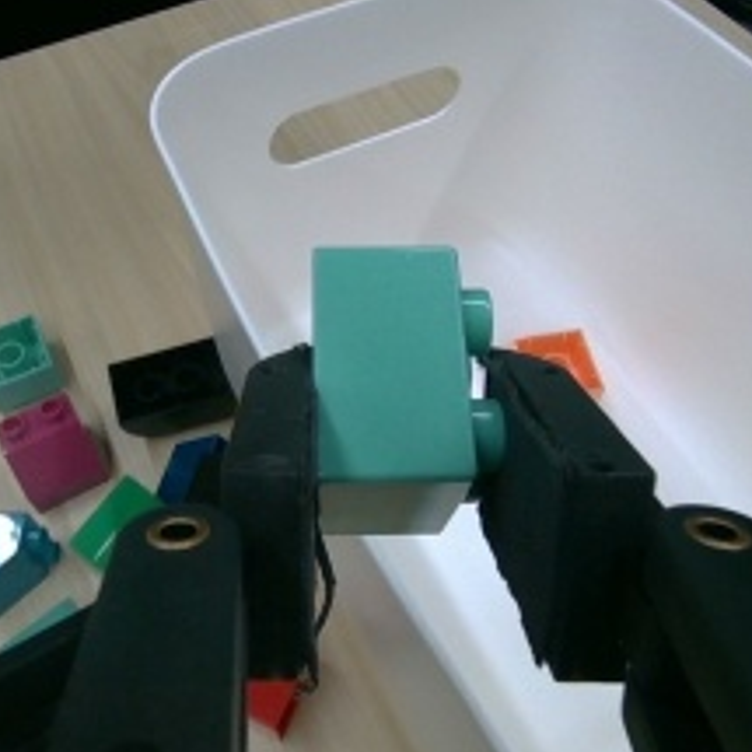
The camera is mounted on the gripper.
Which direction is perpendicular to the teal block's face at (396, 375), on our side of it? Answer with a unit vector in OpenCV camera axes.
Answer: [0.00, -0.39, -0.92]
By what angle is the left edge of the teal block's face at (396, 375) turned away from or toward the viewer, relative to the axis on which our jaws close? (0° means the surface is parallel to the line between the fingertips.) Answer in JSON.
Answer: {"direction": "away", "degrees": 3}
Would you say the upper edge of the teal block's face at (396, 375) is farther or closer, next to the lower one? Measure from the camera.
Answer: farther
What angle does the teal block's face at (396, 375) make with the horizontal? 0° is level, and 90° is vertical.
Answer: 9 degrees
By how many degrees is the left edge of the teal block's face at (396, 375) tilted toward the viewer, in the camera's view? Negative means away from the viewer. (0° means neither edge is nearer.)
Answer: 2
